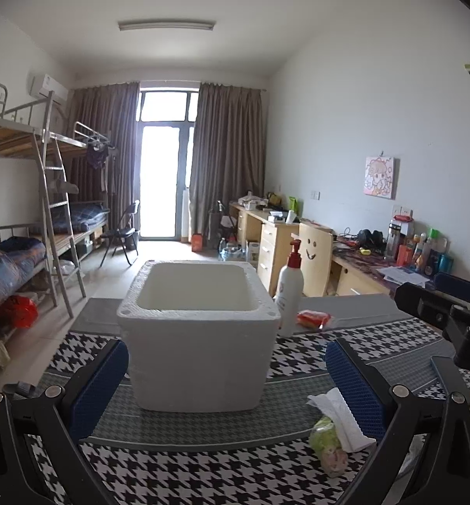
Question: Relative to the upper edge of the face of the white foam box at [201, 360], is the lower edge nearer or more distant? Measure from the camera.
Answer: More distant

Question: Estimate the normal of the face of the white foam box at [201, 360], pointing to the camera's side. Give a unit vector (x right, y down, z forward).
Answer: x=0.15, y=0.30, z=-0.94

